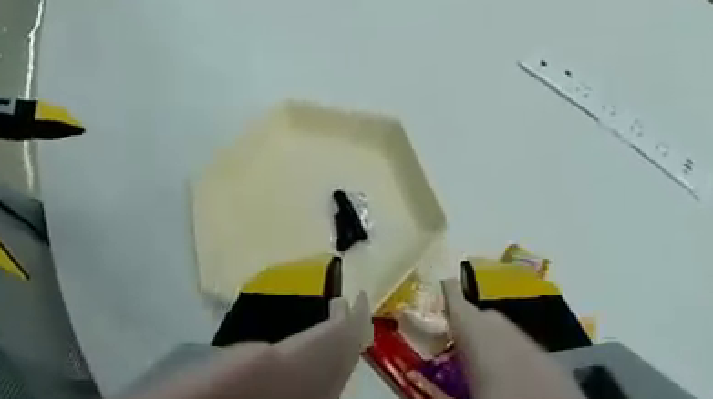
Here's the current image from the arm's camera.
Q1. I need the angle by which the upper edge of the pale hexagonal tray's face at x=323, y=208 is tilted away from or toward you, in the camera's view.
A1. 28° away.

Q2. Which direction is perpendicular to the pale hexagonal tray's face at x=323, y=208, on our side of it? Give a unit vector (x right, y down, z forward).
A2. (-0.05, -0.48, -0.88)

